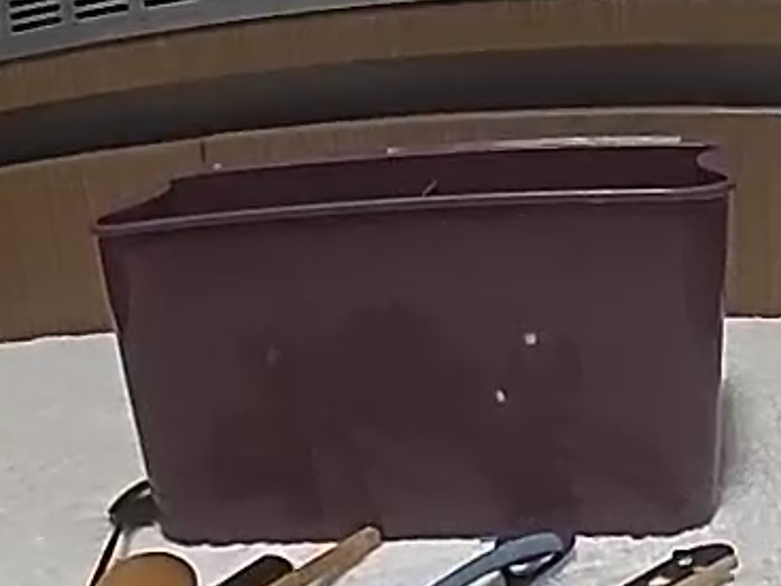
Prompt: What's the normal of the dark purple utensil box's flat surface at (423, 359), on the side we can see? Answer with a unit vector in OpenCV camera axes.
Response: x=-0.22, y=0.31, z=-0.93

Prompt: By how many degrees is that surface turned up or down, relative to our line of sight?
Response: 21° down

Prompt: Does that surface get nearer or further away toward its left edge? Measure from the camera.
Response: Further away

